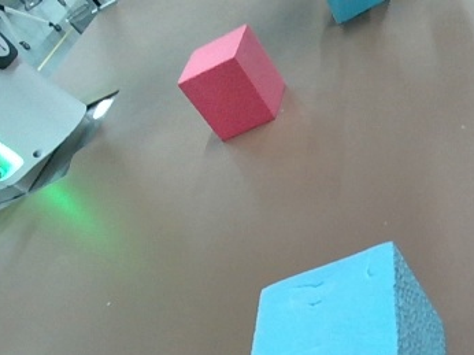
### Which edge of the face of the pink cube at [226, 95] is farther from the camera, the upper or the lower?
The lower edge

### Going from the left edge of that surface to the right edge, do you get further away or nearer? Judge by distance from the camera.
Nearer

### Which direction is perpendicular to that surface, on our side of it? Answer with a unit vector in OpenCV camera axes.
[-0.26, 0.57, -0.78]

